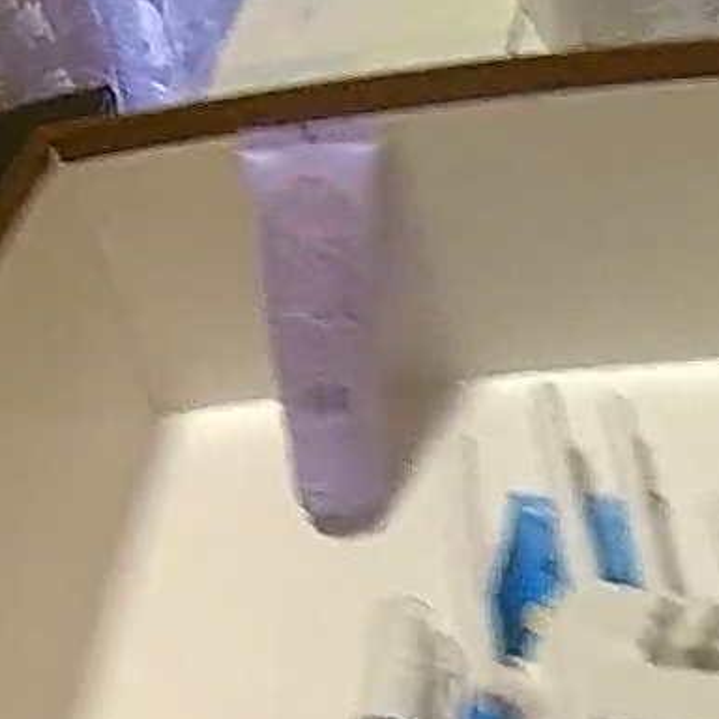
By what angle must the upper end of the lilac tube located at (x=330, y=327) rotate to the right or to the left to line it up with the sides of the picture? Turn it to the right by 6°.
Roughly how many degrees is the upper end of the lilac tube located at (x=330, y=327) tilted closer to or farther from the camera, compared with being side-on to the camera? Closer to the camera by 7°.
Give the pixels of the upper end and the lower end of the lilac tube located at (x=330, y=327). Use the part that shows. (x=312, y=121) and (x=357, y=533)
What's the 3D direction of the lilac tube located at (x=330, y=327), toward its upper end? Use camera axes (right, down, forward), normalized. [-0.13, -0.98, -0.15]
